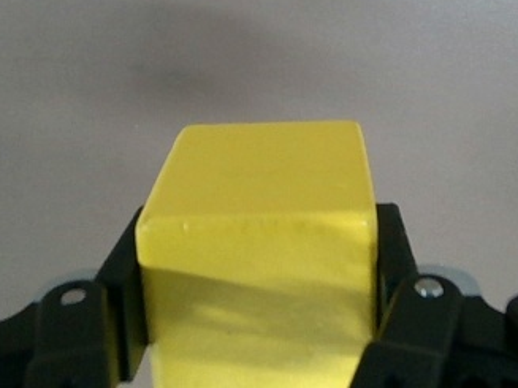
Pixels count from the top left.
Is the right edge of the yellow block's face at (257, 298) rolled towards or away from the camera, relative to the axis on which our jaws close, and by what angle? 0 deg
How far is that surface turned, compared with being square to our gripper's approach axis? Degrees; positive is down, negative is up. 2
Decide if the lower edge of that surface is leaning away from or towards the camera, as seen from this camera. away
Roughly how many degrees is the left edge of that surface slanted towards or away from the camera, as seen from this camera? 5 deg away
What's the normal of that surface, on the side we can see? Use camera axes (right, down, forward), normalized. [-0.07, 0.42, -0.90]
